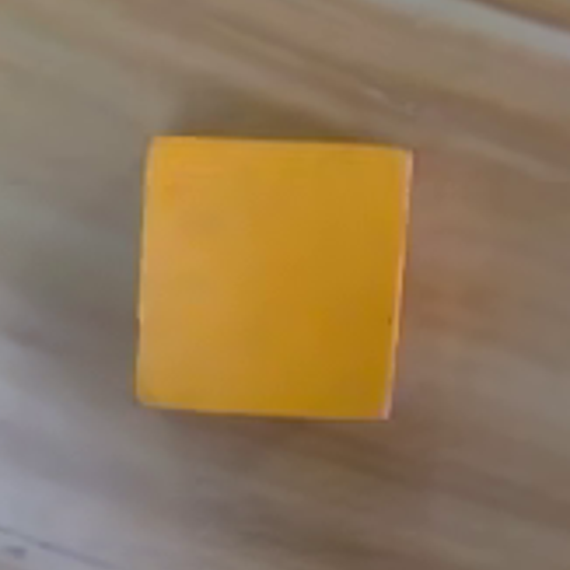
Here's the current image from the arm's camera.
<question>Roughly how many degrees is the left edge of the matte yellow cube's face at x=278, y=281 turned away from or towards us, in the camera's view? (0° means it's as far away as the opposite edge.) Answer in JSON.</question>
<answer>{"direction": "towards", "degrees": 1}</answer>
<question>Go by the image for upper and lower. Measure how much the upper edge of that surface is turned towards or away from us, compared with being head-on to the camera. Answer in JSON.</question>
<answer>{"direction": "towards", "degrees": 6}</answer>
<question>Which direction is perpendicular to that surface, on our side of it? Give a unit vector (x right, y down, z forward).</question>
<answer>(0.01, 0.11, -0.99)</answer>
